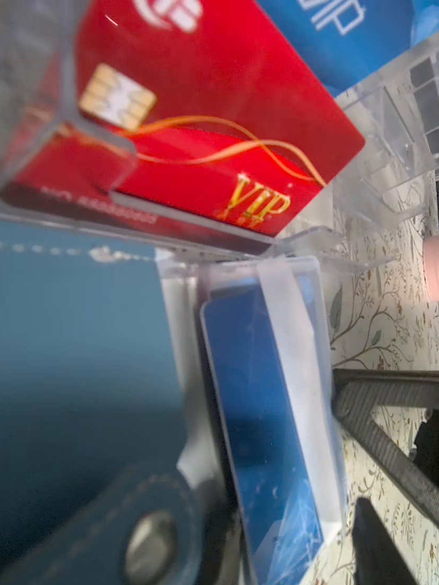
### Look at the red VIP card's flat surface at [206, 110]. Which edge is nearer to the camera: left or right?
Left.

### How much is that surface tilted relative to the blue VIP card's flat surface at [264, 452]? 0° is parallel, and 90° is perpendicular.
63°.

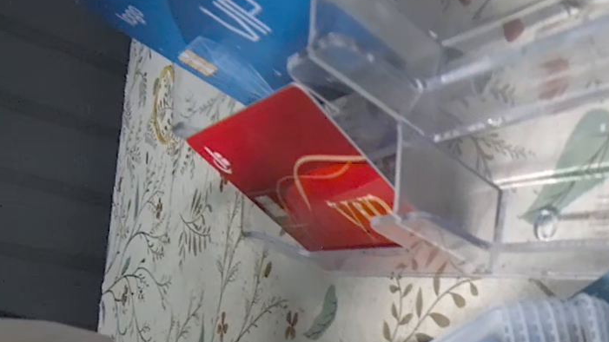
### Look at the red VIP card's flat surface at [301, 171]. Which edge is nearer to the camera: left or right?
Right.

